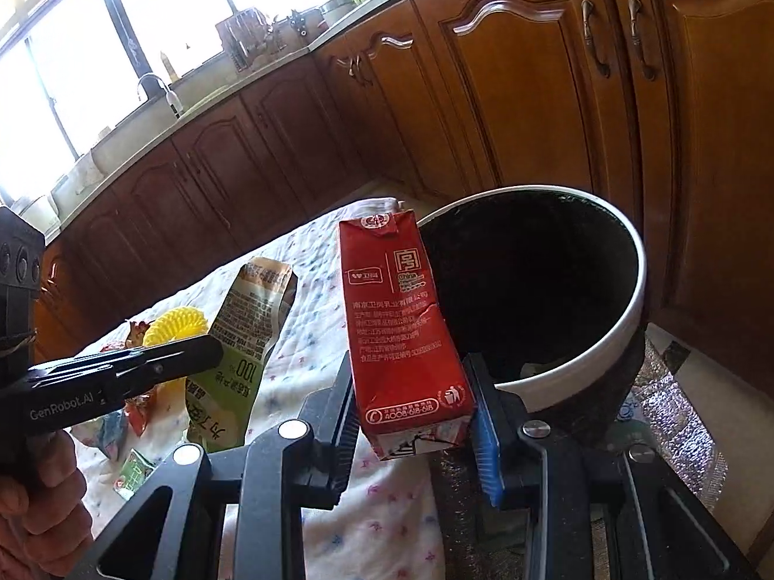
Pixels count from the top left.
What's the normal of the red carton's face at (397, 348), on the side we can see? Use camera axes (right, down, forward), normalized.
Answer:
x=-0.11, y=-0.63, z=-0.77
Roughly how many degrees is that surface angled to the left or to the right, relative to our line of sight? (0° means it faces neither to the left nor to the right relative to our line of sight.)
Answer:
6° left
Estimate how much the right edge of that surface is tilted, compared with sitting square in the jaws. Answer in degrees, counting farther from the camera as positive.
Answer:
-4
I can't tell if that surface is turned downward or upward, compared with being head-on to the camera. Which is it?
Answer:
Up
